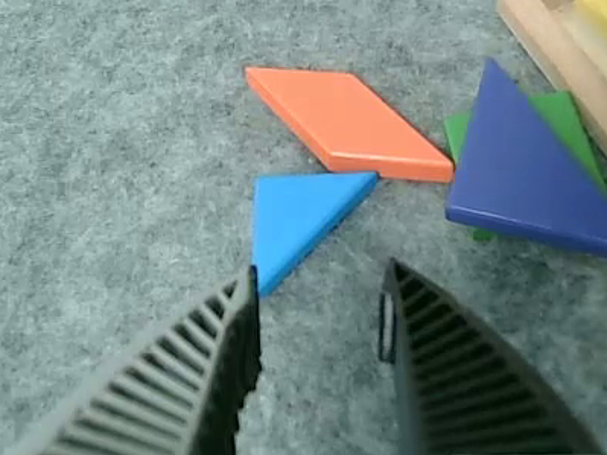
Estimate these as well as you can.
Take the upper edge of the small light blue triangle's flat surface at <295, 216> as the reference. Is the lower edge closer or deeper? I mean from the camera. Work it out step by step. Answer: Normal (right, down, forward): x=-0.18, y=-0.40, z=-0.90
Result: Closer
